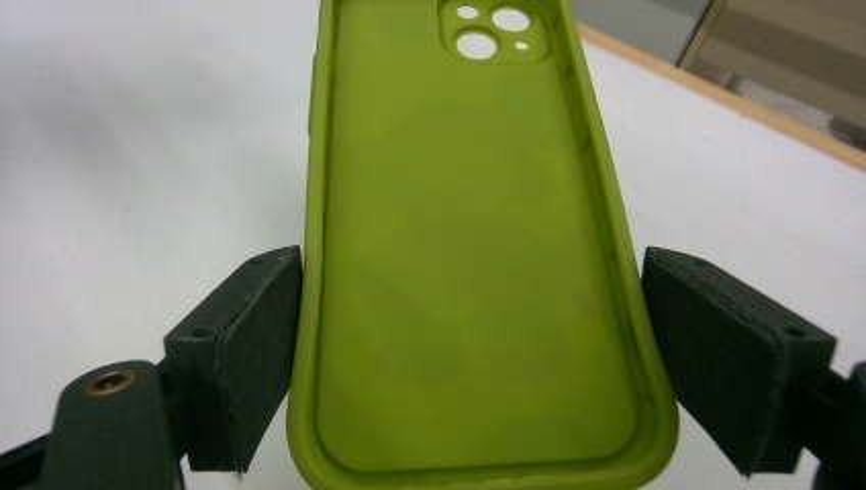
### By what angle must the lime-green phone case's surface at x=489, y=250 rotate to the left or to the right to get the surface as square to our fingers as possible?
Turn it left by 3°.

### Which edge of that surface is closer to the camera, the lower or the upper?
Lower.

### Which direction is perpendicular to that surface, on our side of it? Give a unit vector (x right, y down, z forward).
(0.05, -0.42, -0.91)

